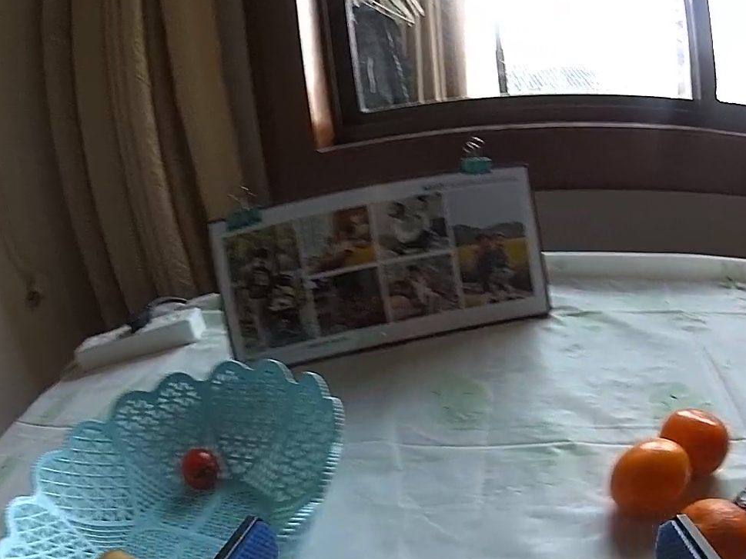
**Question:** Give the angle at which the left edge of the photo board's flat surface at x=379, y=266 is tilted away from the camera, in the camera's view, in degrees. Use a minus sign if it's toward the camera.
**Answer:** -1

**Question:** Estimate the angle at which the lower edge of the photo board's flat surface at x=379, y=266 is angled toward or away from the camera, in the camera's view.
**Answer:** toward by 2 deg

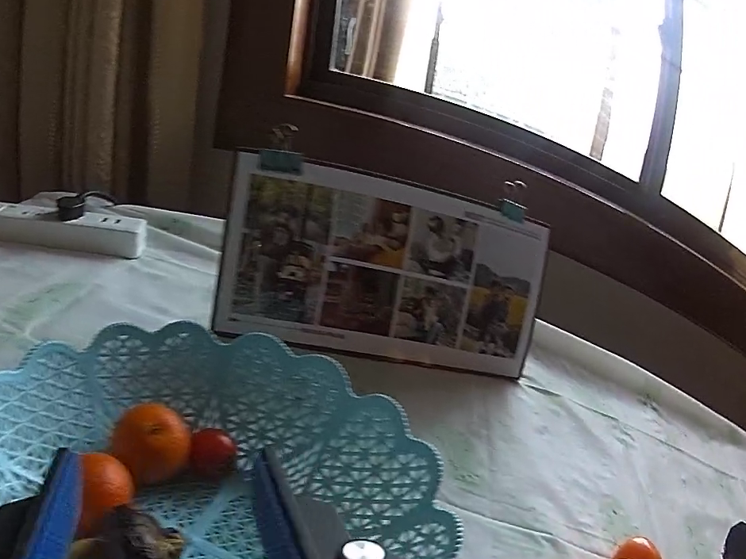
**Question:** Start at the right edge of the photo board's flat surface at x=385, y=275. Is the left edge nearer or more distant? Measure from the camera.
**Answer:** nearer

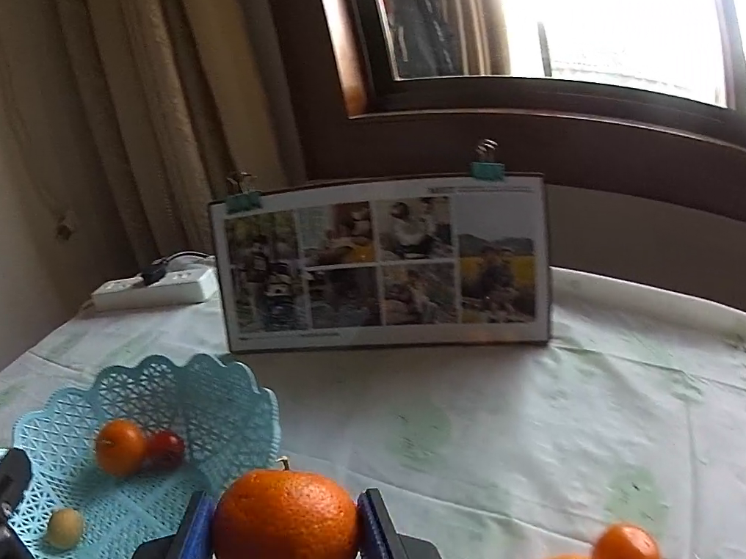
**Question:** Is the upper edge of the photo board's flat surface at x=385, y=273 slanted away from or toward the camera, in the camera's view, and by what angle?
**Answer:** toward by 6 deg

